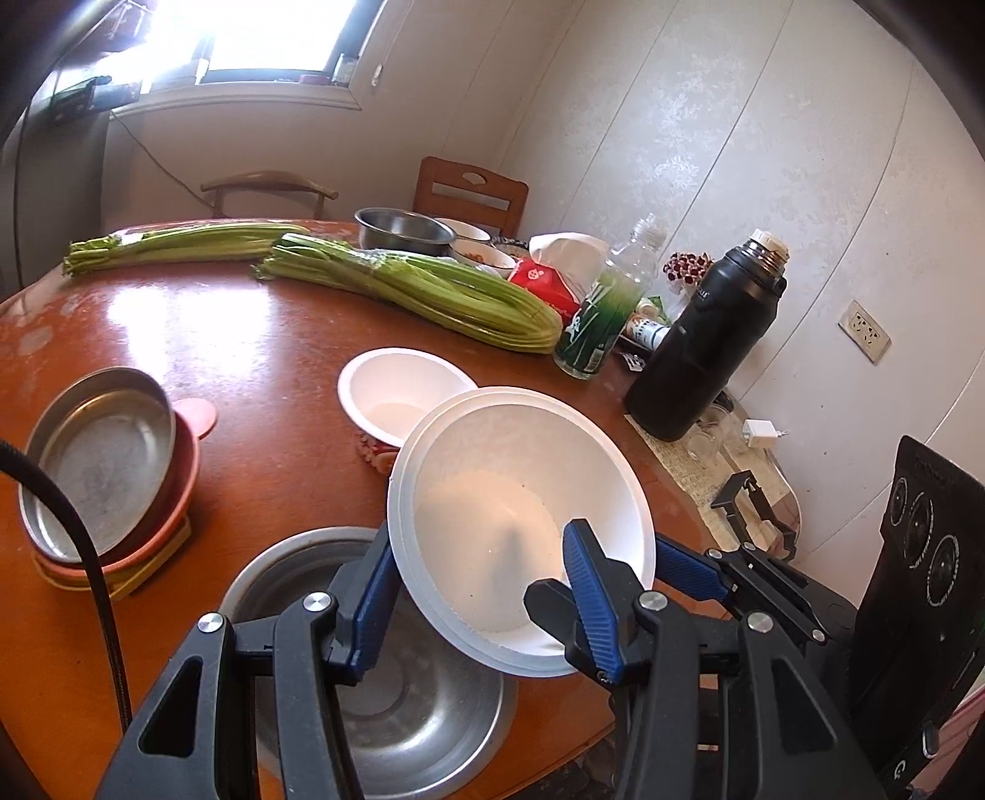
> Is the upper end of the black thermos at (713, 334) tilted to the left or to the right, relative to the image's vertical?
Right
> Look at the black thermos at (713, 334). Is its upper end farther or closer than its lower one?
Closer
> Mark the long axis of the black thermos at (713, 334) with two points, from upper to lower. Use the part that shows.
(774, 237) and (644, 429)
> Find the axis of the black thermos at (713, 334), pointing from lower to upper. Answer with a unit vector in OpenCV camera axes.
[0.36, -0.74, -0.57]
